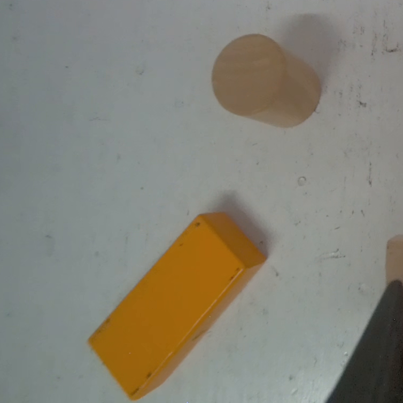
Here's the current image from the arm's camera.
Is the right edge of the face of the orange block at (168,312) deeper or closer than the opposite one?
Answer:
closer
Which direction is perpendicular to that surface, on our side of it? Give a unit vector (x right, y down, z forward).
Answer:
[-0.61, 0.01, -0.79]
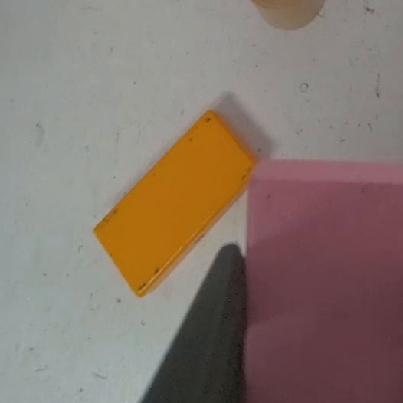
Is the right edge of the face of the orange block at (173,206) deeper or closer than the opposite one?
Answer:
closer
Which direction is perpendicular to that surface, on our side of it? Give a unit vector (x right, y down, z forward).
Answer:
[-0.32, 0.05, -0.95]
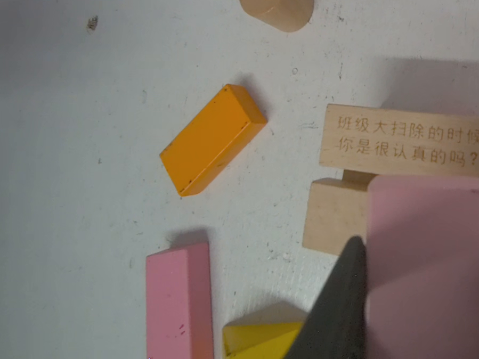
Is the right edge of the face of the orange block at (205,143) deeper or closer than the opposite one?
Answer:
closer
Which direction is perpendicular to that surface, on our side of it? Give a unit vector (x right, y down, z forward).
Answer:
[-0.64, 0.08, -0.77]
